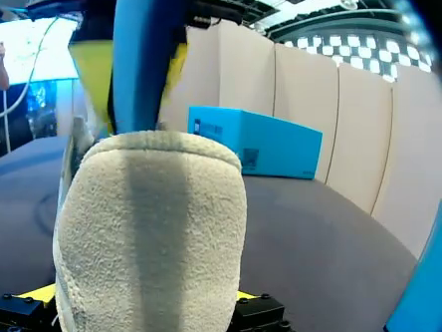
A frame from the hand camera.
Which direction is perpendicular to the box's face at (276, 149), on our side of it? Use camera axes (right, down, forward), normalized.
x=0.43, y=0.29, z=-0.86
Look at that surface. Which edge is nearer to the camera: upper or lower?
upper
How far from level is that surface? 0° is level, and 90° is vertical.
90°
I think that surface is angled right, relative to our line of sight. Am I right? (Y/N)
Y
